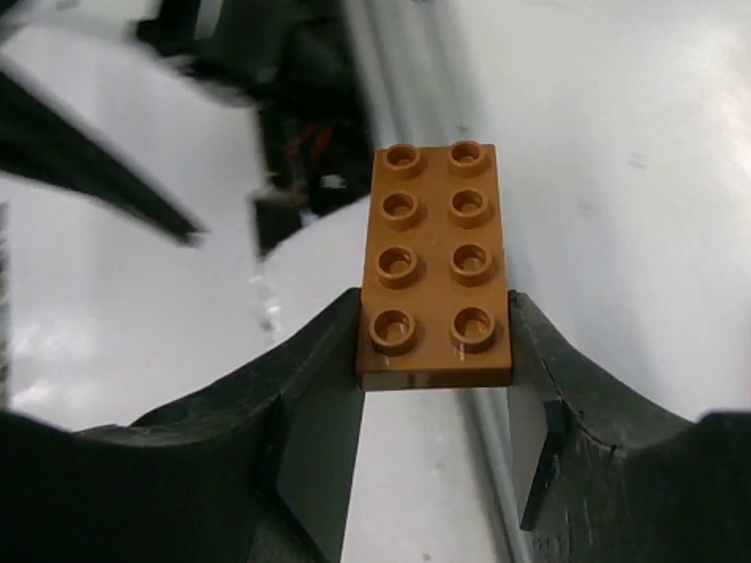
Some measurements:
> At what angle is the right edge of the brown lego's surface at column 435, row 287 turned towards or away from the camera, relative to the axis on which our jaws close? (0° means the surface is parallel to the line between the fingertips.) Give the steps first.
Normal (right, down, forward): (-0.15, -0.55, -0.82)
Line between the fingertips: (0.99, 0.01, -0.14)
Result: towards by 2 degrees
